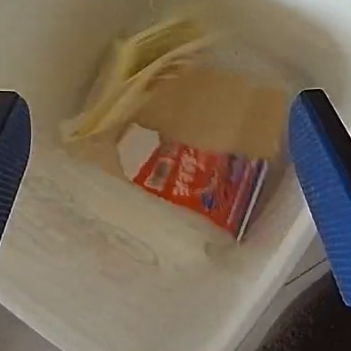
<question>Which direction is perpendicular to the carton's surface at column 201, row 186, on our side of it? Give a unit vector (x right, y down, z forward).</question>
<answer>(-0.11, 0.02, -0.99)</answer>
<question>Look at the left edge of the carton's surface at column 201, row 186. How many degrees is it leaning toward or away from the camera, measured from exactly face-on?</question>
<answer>4° away from the camera</answer>
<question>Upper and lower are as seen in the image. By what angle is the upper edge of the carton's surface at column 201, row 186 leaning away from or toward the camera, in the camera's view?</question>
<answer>3° toward the camera</answer>
